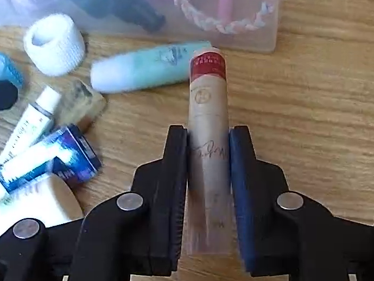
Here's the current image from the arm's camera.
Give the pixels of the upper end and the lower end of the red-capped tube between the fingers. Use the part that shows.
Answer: (208, 48) and (210, 253)
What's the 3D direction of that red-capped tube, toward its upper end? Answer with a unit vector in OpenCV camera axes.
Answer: [0.02, -0.93, 0.36]
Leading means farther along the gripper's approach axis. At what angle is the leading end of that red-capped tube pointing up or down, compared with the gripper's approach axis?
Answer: 39 degrees up
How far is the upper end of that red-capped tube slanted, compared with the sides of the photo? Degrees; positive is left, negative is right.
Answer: 1
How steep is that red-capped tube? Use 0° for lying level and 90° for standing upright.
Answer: 6 degrees
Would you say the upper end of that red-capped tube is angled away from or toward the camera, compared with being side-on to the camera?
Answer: Away
